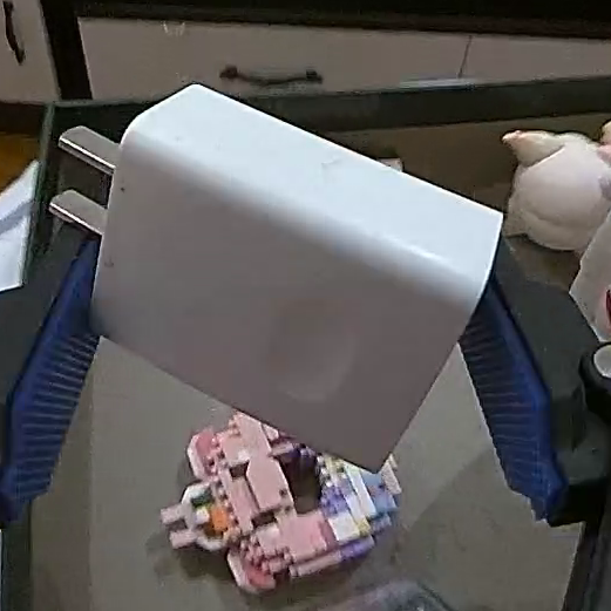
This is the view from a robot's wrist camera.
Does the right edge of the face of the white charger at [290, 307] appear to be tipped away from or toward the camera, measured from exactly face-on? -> toward
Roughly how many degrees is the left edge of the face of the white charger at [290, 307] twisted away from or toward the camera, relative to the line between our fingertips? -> away by 22 degrees
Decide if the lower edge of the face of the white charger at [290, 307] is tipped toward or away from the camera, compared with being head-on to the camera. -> away
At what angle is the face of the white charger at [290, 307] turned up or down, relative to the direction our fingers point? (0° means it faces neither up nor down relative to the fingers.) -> down by 3 degrees
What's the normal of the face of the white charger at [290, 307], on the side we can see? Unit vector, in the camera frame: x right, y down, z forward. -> x=-0.32, y=0.59, z=-0.74
